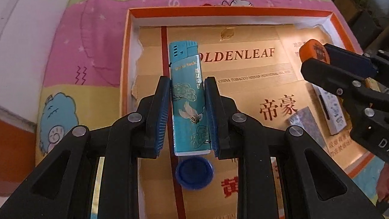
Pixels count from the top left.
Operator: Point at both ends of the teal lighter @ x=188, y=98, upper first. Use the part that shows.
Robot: x=186, y=40 and x=190, y=155
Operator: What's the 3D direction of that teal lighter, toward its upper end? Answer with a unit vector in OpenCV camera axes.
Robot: x=-0.04, y=-0.99, z=0.14
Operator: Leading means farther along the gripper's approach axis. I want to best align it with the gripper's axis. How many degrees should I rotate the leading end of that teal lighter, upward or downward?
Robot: Turn it 43 degrees down.
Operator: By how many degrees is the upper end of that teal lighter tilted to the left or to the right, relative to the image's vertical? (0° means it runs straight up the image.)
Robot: 2 degrees left.
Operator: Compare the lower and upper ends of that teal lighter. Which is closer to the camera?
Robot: Lower.
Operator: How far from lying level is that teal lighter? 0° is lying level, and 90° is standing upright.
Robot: 6 degrees.
